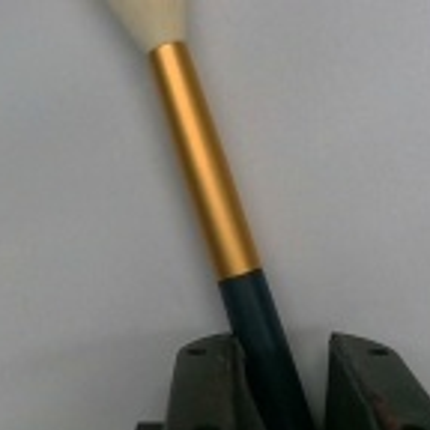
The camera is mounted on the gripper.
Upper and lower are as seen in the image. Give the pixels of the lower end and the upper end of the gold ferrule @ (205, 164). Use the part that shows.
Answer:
(241, 275) and (166, 44)
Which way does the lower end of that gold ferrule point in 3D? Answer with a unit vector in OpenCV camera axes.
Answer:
(0.31, 0.94, -0.12)
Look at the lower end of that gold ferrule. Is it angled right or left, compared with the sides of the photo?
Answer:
Right.
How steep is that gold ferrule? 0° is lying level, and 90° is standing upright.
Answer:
2 degrees.
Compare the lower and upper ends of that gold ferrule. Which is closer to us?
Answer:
The lower end.
